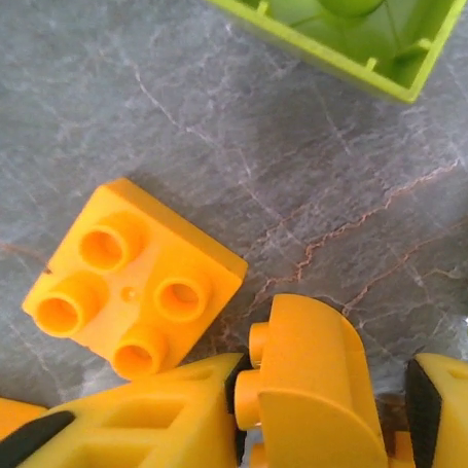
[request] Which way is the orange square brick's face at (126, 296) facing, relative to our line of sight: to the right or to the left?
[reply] to the left
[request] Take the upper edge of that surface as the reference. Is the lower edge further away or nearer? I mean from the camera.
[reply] further away
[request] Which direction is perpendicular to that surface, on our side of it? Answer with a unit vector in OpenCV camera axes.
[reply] x=-0.15, y=0.29, z=-0.95
